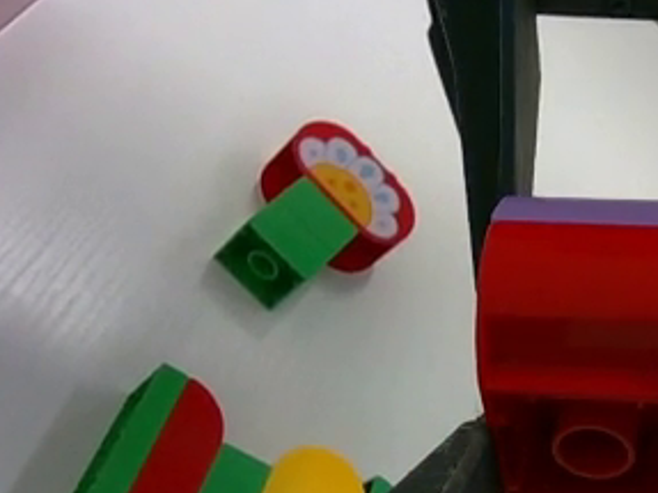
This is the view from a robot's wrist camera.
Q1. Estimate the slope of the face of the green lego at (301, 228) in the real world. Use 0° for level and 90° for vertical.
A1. 4°

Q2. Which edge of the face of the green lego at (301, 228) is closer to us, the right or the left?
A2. Left

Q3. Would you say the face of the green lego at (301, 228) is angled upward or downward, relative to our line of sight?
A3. Up

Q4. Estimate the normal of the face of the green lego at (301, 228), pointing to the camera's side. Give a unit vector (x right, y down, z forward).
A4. [0.49, -0.38, -0.78]

